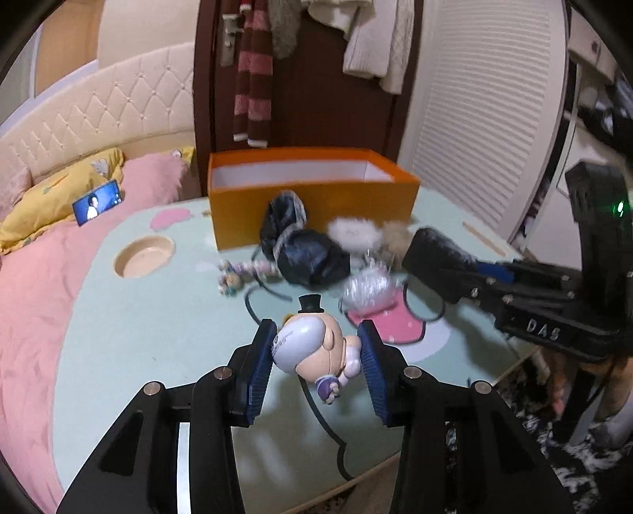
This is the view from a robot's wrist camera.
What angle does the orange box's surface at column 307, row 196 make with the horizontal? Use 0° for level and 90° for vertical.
87 degrees.
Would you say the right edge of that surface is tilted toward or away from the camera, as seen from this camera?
Away.
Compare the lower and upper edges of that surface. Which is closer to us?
Upper.
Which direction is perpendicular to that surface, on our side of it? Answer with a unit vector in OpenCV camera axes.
[0.35, 0.64, -0.68]
